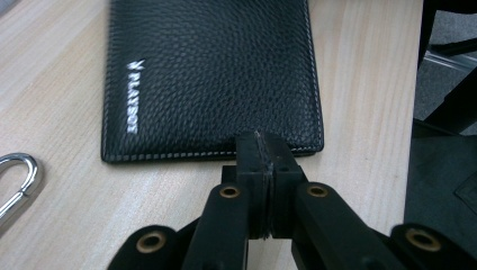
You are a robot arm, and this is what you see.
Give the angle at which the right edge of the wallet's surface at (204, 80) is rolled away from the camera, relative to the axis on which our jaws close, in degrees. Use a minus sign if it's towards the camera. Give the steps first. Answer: Normal (right, down, forward): (0.10, -0.30, -0.95)
Line between the fingertips: (1.00, 0.00, 0.00)
Result: 6
